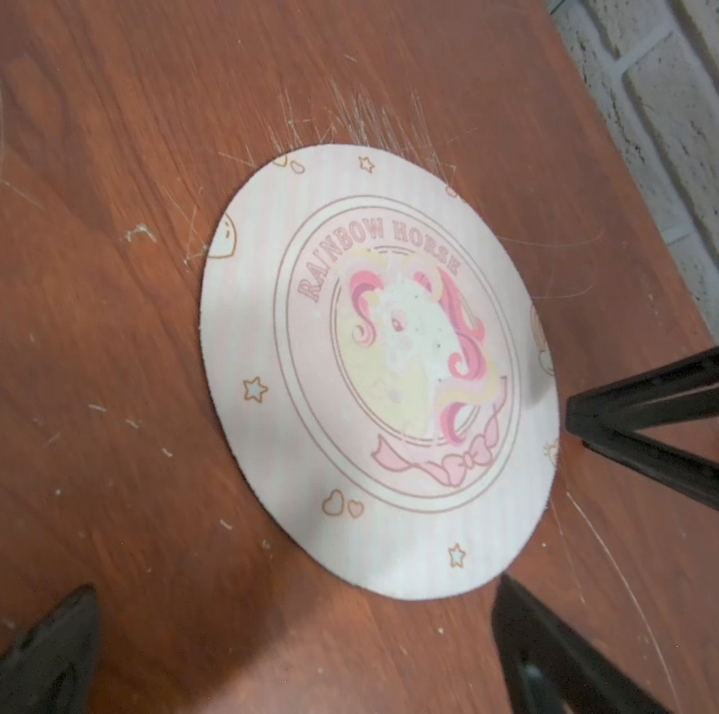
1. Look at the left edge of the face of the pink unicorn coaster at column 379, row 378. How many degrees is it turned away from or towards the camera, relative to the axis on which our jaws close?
Towards the camera by 26 degrees.
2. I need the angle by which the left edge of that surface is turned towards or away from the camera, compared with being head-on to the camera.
Towards the camera by 37 degrees.
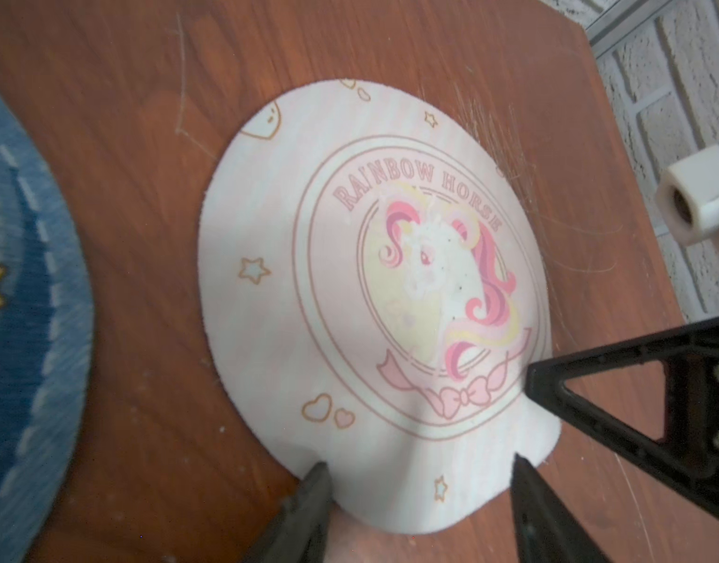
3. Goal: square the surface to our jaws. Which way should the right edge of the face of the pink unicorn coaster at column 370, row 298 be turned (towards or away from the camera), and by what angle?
Turn it towards the camera by 36 degrees.
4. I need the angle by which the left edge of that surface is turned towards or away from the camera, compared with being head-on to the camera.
Towards the camera by 27 degrees.
